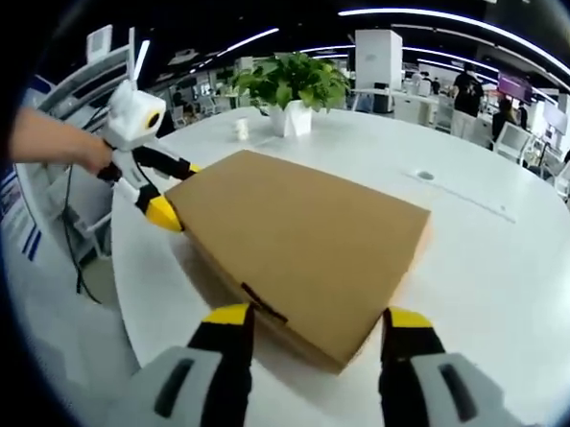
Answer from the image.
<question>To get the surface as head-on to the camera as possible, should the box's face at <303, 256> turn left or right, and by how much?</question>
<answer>Turn it 6 deg right.</answer>
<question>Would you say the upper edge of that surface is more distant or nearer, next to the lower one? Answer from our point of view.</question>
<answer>More distant.</answer>
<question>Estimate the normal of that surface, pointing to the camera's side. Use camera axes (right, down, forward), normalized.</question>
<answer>x=-0.13, y=-0.77, z=-0.62</answer>
